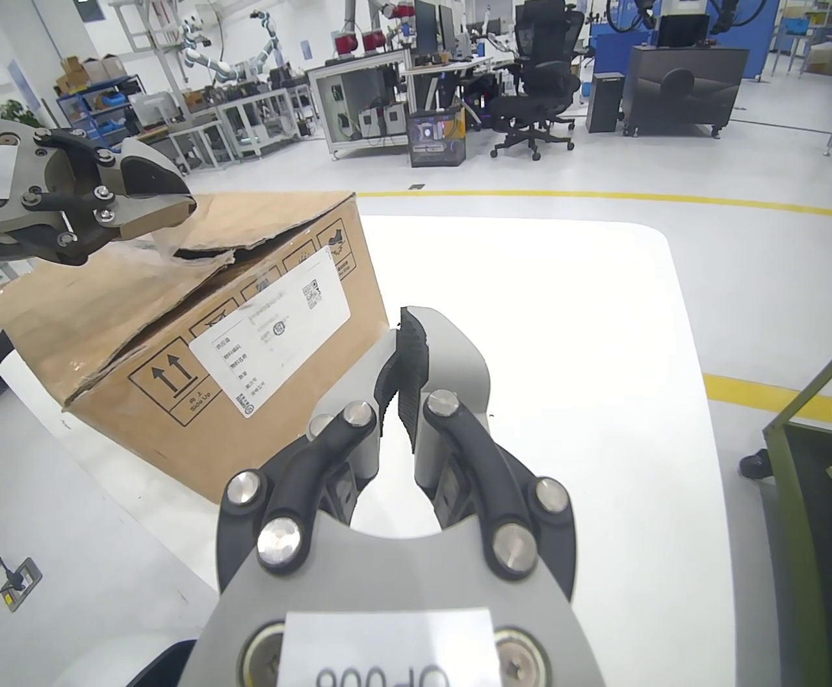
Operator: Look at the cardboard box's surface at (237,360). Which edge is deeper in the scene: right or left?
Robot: right
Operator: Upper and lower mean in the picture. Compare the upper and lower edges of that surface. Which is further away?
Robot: lower
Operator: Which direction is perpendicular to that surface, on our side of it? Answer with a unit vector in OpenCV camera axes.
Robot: (0.84, 0.26, -0.48)
